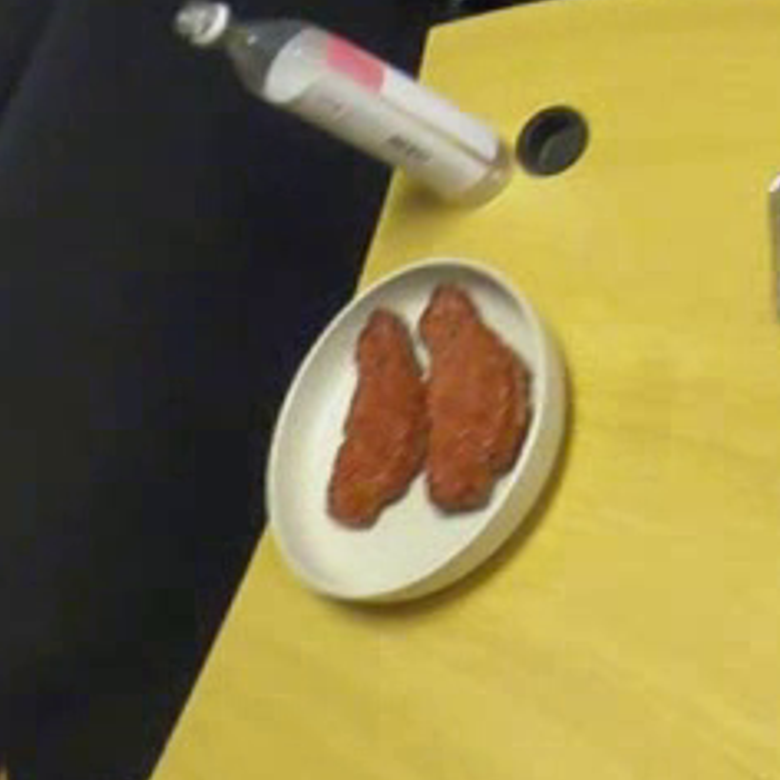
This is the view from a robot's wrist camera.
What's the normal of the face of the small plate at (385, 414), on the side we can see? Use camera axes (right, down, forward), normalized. [-0.73, -0.37, -0.57]
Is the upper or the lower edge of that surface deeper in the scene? the upper edge
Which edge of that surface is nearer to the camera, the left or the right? the right edge
